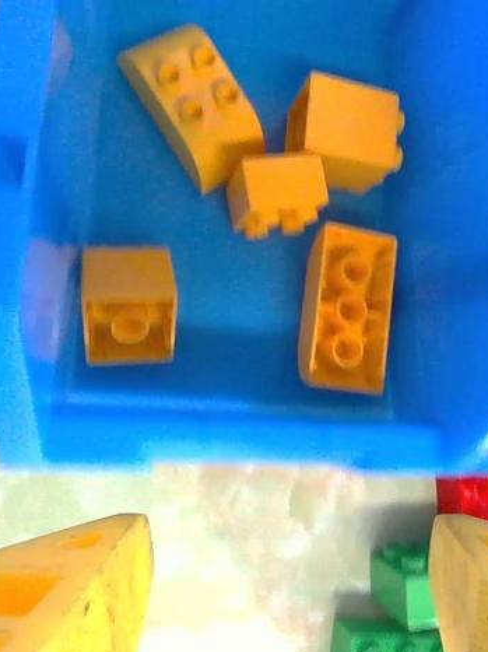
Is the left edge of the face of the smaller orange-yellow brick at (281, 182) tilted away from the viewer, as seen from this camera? No
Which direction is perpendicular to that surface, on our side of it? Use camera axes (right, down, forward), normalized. (0.22, -0.02, -0.98)
